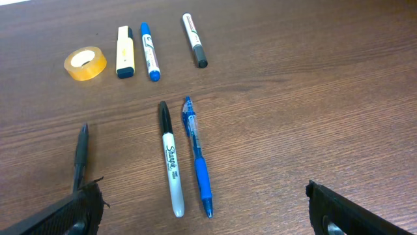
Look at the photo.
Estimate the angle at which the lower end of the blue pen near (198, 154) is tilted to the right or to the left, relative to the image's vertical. right by 12°
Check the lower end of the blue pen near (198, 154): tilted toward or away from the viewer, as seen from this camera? toward
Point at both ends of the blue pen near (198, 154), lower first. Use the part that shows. (211, 217) and (185, 97)
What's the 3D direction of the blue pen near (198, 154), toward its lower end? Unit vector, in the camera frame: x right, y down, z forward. x=0.22, y=0.77, z=-0.60
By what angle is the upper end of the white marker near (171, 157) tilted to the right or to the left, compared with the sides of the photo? left by 9°
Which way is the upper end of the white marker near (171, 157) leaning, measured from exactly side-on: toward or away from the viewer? away
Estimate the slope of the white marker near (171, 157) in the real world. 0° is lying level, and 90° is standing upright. 0°
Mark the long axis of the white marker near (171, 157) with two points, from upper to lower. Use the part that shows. (162, 101) and (180, 217)
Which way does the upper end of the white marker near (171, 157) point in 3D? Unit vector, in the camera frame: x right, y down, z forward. x=-0.24, y=-0.78, z=0.58
